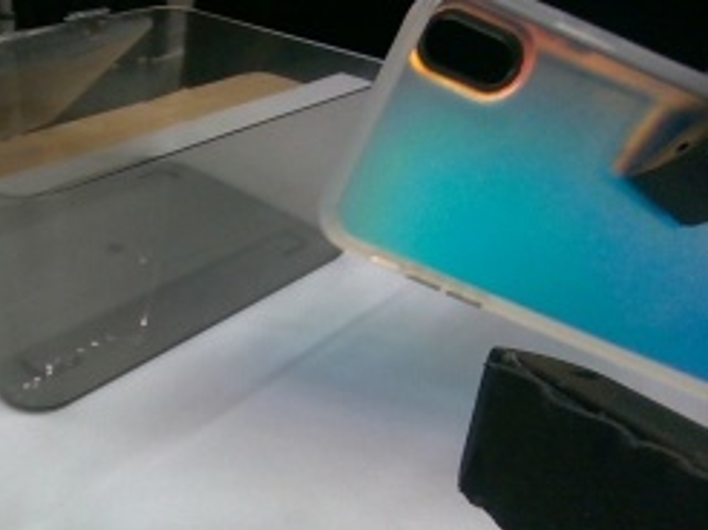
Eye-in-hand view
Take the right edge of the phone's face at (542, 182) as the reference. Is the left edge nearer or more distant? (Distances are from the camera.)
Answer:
nearer
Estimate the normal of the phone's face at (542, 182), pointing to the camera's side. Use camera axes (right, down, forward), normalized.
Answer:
[0.23, 0.09, -0.97]
